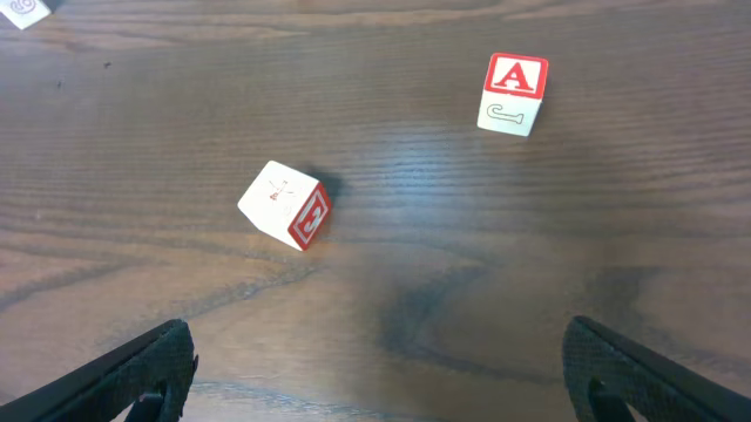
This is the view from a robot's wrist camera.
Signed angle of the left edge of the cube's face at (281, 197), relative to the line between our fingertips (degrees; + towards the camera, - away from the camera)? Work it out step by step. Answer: Normal (right, down, forward): x=-0.13, y=-0.43, z=-0.89
Line between the fingertips: x=1.00, y=0.01, z=0.00
Result: -8
